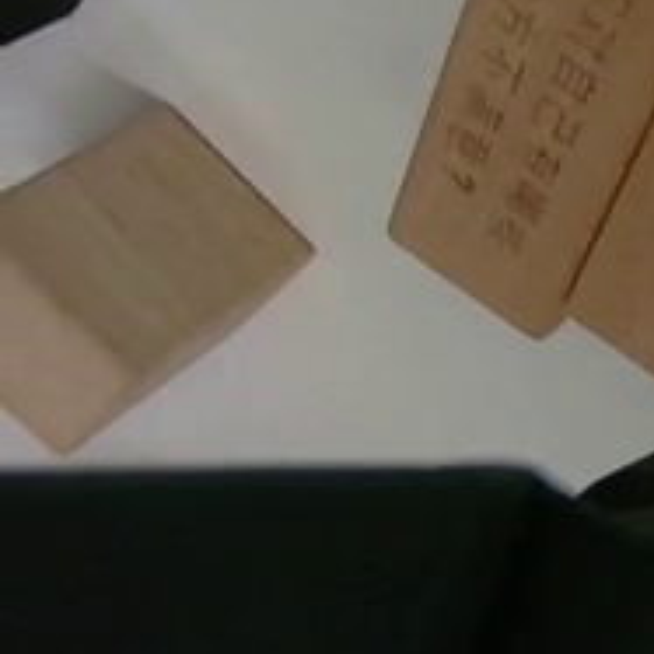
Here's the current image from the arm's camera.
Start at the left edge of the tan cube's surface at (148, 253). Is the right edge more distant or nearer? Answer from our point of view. more distant
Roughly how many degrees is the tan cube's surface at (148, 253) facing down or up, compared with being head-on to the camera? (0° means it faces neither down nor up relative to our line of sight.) 23° up
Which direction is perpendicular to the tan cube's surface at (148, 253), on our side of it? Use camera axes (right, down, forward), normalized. x=0.35, y=-0.34, z=-0.87
